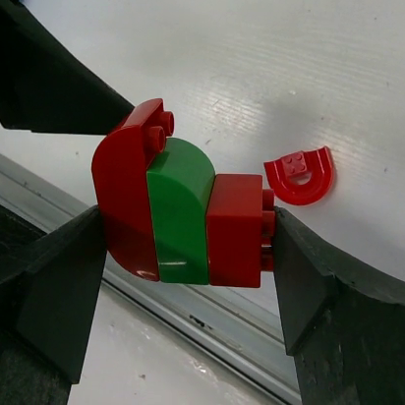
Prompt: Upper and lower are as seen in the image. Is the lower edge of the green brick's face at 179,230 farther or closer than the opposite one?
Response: Farther.

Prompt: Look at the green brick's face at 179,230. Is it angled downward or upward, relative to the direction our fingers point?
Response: Upward.

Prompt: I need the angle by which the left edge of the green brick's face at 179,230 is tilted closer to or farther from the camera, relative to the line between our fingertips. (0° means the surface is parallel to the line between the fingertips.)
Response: 7° farther from the camera.

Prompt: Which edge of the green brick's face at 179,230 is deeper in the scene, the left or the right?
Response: The left edge.

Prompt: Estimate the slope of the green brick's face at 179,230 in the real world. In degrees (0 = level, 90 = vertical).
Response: 36°.

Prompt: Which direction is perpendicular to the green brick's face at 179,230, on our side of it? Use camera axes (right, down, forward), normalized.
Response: [-0.13, 0.50, -0.85]

